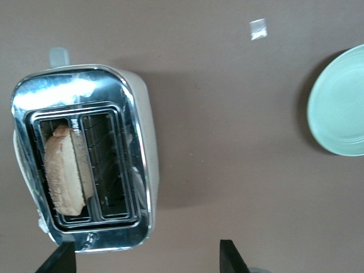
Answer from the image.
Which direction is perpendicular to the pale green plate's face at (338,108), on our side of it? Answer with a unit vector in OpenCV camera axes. (0.11, 0.18, -0.98)
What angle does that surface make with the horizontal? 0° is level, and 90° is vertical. 3 degrees
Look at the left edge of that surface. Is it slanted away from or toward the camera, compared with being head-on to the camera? Toward the camera
